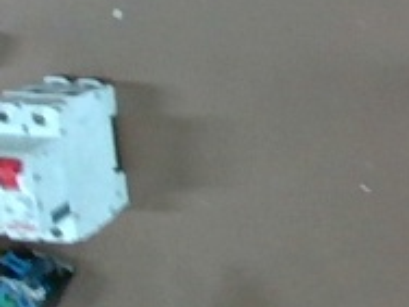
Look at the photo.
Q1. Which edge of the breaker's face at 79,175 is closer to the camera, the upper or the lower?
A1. the upper edge

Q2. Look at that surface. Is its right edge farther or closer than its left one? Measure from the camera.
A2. farther

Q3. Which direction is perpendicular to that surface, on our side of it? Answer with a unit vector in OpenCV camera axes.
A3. (0.88, 0.10, -0.47)

